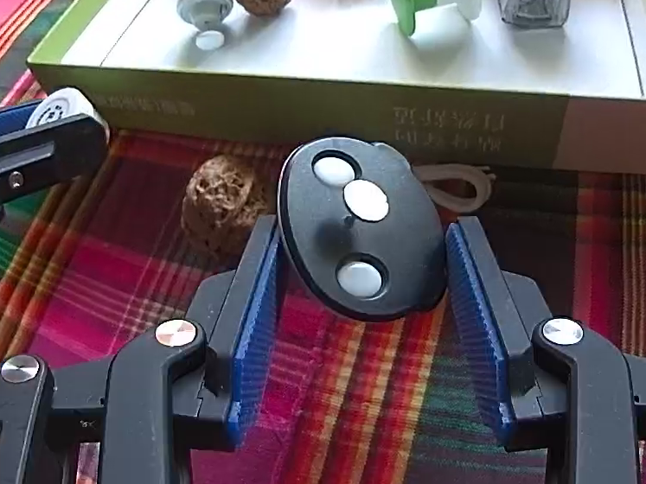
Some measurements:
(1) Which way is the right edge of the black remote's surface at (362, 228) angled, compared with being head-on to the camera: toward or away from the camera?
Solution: away
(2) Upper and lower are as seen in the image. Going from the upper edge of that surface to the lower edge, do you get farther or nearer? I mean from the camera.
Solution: nearer
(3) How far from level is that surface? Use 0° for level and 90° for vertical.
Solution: 27 deg
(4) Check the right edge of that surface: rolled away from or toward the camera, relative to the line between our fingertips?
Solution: away
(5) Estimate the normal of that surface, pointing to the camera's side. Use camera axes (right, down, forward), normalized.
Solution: [0.25, -0.33, -0.91]
